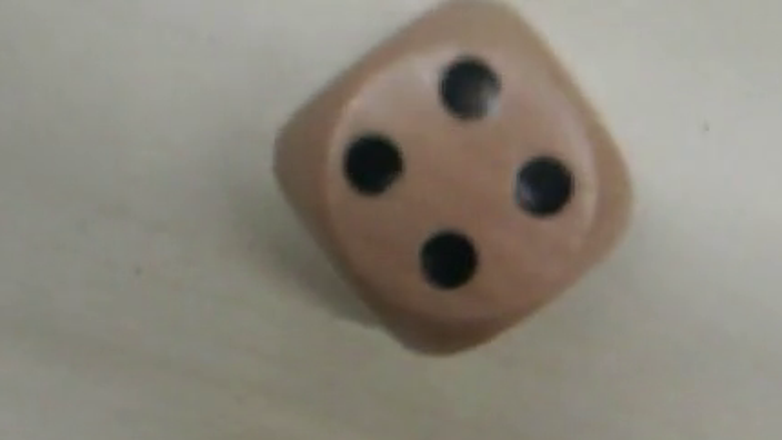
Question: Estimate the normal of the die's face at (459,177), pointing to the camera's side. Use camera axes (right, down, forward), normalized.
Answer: x=0.01, y=0.00, z=-1.00

